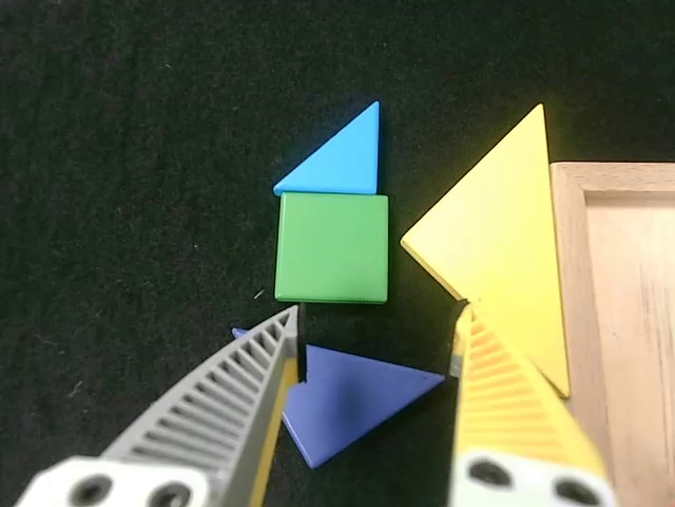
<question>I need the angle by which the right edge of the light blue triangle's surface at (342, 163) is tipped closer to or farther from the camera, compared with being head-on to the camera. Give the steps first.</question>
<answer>Normal (right, down, forward): [-0.05, -0.31, -0.95]
Result: closer by 3°</answer>
